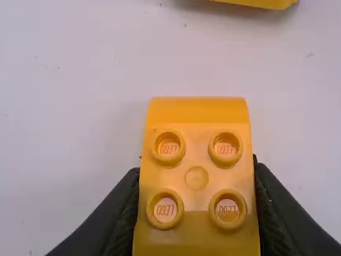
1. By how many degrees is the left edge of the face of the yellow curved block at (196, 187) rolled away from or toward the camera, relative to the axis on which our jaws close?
Away by 3°.
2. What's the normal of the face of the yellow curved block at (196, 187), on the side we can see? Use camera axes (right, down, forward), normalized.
[-0.13, -0.26, -0.96]
